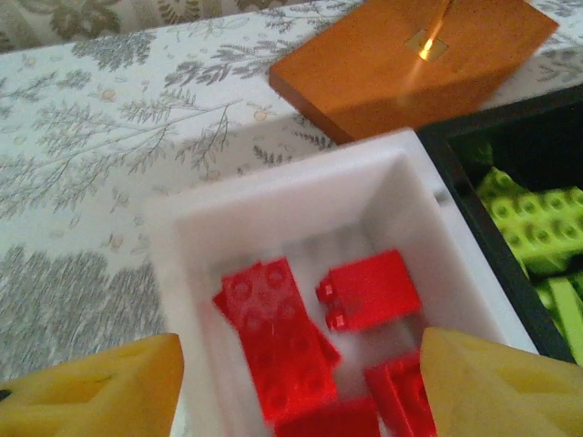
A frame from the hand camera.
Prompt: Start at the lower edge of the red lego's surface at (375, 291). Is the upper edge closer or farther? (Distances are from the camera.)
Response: farther

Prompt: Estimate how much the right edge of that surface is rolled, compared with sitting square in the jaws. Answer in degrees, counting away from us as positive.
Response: 3

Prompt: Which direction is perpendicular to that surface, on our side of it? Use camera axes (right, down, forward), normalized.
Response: (0.02, -0.39, -0.92)

